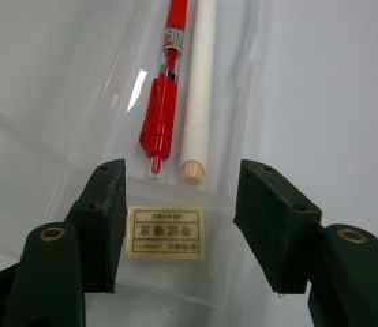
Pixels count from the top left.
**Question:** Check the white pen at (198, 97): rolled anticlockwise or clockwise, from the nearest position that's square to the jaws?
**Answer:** clockwise

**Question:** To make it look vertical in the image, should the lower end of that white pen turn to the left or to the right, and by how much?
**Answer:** turn it 5 degrees right

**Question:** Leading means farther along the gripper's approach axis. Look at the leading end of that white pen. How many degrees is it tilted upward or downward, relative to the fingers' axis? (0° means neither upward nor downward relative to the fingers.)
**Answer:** 46 degrees up

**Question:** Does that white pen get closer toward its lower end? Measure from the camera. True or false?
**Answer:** true

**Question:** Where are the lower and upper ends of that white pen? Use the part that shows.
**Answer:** (192, 183) and (206, 0)

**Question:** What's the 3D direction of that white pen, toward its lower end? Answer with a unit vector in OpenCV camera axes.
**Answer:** [-0.08, 0.89, -0.44]

